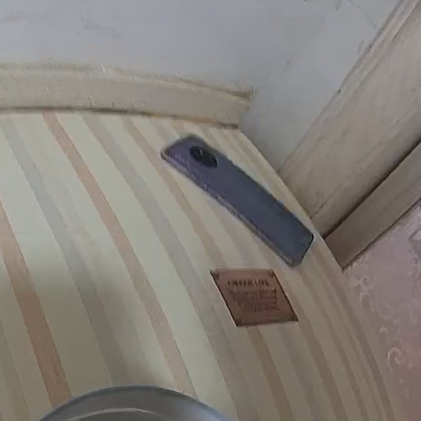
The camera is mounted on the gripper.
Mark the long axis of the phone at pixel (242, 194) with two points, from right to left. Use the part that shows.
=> (305, 257) and (172, 138)
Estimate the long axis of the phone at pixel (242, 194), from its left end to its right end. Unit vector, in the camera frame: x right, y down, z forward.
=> x=0.75, y=0.66, z=-0.11
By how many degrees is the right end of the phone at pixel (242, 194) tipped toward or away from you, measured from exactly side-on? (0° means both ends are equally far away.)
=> 5° toward
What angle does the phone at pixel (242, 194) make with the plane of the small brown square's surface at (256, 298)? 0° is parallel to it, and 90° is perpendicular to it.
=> 1°
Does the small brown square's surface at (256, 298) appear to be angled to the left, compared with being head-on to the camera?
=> No
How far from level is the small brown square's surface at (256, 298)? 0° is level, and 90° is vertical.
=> 0°
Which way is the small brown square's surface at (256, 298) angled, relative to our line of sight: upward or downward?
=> Up
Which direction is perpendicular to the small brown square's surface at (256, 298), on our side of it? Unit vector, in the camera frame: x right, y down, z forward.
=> x=0.49, y=-0.66, z=-0.57
